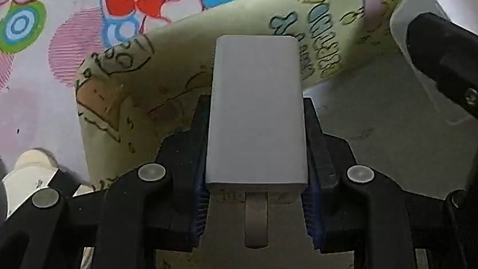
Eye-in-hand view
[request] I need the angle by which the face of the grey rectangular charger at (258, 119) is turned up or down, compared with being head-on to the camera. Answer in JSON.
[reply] {"direction": "up", "degrees": 24}
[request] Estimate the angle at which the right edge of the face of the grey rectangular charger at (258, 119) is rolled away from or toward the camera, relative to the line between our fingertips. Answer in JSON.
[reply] {"direction": "toward", "degrees": 1}
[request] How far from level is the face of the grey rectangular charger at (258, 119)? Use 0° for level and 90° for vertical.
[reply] 5°
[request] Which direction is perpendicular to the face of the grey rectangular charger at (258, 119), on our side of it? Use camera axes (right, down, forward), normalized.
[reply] [-0.03, -0.37, -0.93]
